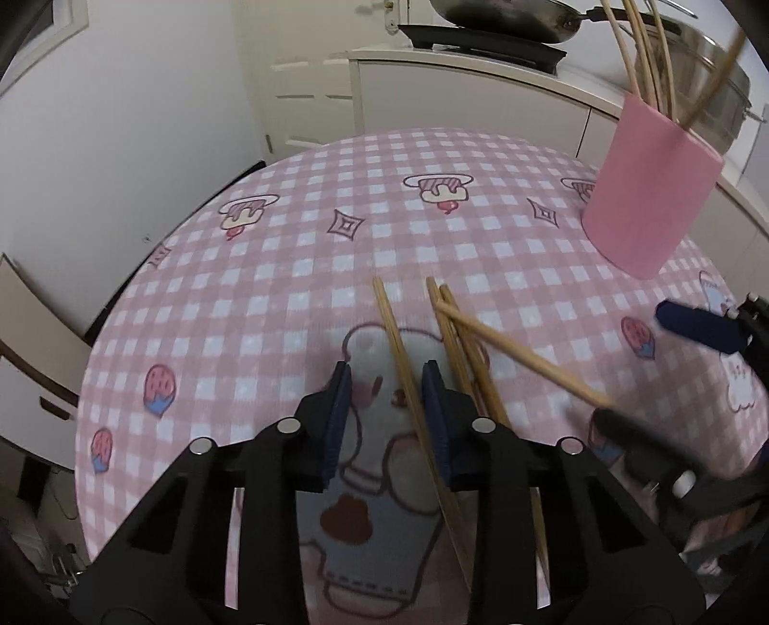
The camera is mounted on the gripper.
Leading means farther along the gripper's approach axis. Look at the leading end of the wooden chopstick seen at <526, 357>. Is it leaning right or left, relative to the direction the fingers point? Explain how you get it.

Ends: left <437, 304>; right <613, 410>
Axis, right to left (right, down, forward): [-0.80, -0.50, 0.32]
Fingers: [0.00, -0.31, 0.95]
Result: left

